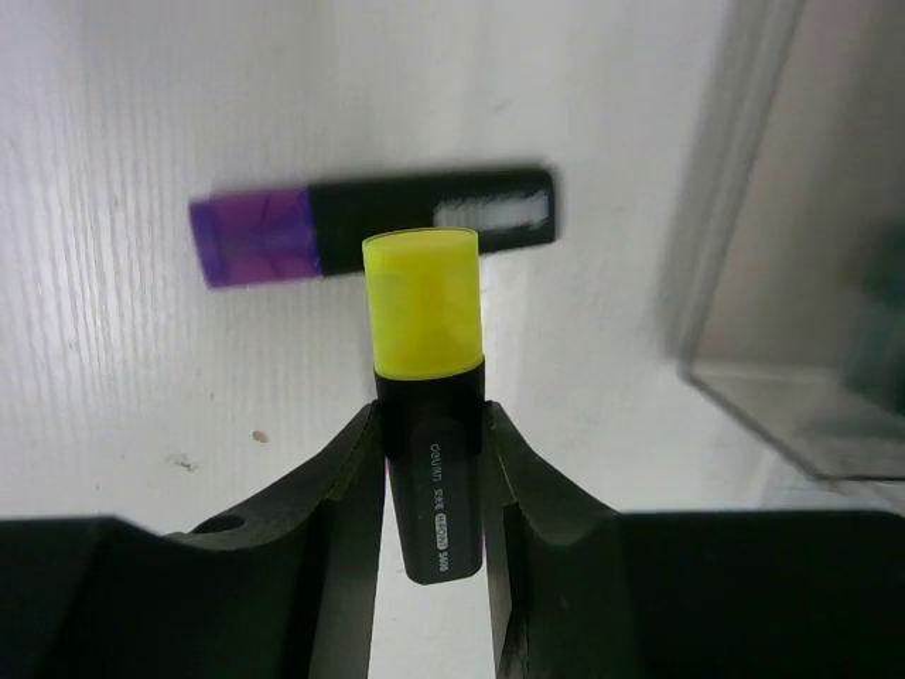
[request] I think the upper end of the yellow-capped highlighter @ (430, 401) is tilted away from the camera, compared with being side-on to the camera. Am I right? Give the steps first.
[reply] Ends: upper (420, 229); lower (441, 582)
Axis, lower to upper (right, down, forward): x=-0.04, y=-0.92, z=-0.39
Result: No.
